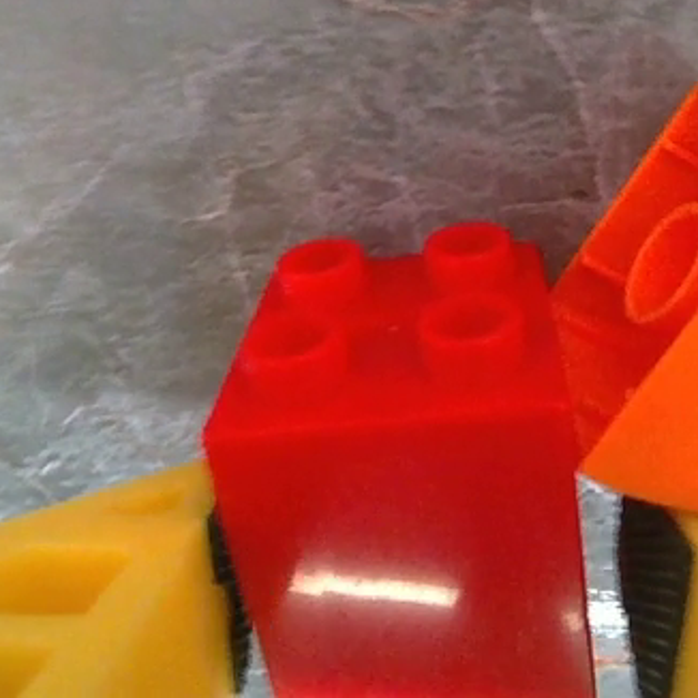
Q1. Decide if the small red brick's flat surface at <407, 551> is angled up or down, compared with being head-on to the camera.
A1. down

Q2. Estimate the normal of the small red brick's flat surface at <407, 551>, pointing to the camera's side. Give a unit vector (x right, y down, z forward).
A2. x=-0.13, y=0.52, z=-0.85

